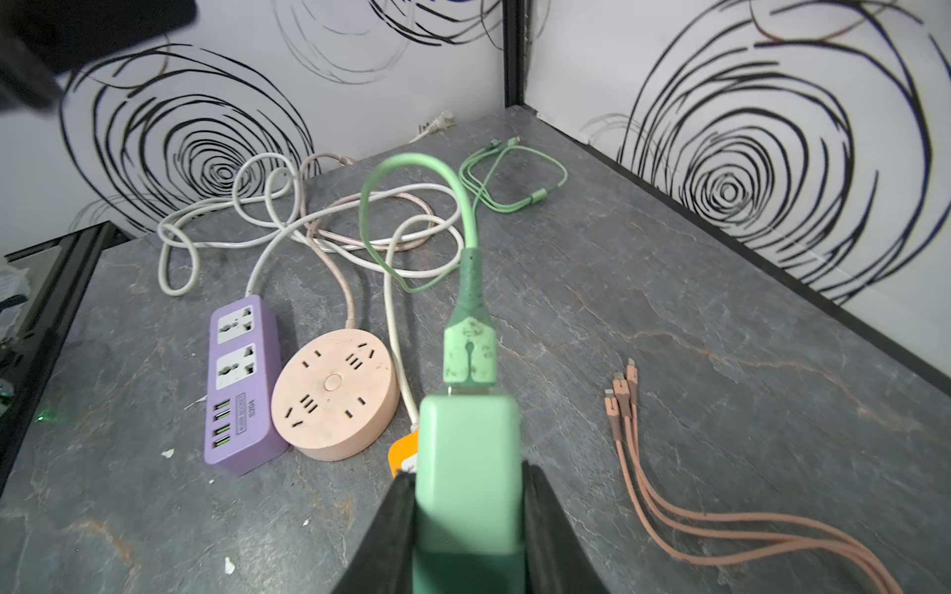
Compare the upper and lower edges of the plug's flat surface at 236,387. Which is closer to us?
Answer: the lower edge
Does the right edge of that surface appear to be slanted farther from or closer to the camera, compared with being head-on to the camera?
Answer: closer to the camera
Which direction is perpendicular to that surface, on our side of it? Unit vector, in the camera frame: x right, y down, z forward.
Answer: x=-0.10, y=-0.64, z=-0.77
